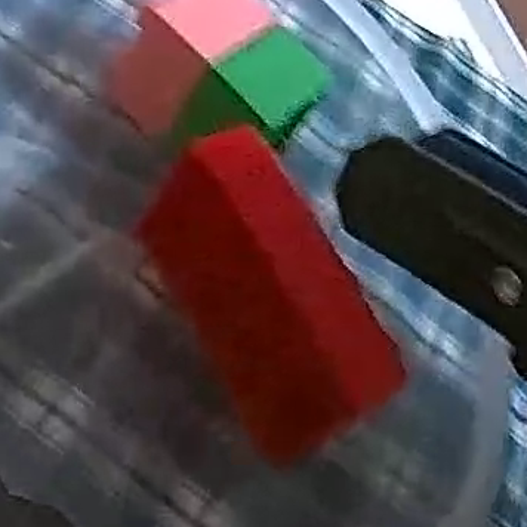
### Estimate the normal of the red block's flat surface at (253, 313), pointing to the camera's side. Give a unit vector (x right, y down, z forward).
(-0.67, 0.27, -0.69)

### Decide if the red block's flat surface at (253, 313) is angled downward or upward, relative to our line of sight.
downward

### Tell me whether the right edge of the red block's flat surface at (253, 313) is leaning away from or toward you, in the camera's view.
toward me

